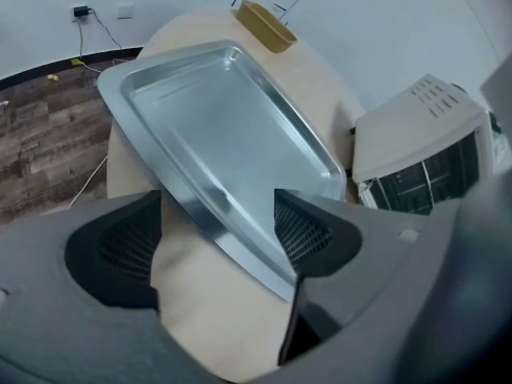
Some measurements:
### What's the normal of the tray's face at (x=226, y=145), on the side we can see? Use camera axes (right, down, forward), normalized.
(0.62, -0.09, -0.78)

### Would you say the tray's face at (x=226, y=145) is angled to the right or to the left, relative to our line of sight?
right

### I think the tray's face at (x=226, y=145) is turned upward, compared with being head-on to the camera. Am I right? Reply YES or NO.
YES

